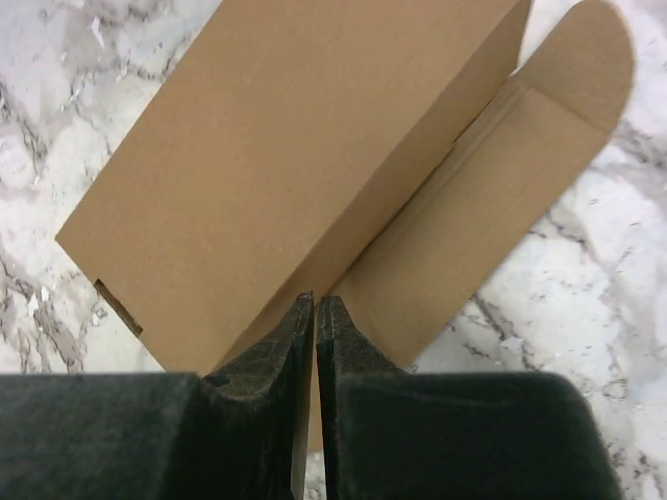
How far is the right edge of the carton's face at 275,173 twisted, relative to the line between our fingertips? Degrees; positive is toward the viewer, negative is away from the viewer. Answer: 17
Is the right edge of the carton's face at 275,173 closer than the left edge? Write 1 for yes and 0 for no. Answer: 1
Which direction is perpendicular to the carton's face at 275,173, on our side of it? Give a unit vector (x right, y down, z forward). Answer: [-0.28, -0.06, -0.96]
